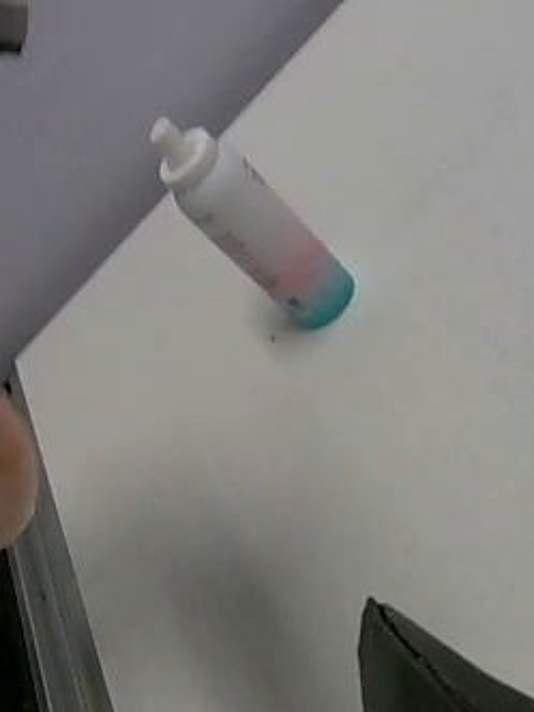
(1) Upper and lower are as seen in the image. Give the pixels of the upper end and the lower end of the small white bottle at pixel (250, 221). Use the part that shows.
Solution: (154, 125) and (341, 312)
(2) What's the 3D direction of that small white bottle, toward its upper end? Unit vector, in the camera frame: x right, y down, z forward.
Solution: (-0.64, -0.56, -0.53)
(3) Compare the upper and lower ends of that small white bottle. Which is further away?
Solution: lower
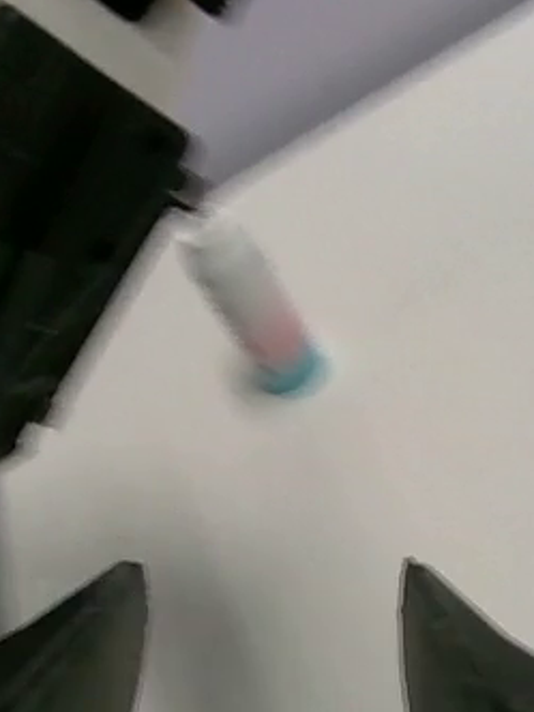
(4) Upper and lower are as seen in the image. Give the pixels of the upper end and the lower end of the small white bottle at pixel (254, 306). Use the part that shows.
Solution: (202, 220) and (305, 389)
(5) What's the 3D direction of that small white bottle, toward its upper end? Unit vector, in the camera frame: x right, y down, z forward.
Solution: (-0.43, -0.68, -0.59)
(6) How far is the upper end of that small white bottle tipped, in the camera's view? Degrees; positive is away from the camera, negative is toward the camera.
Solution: -34
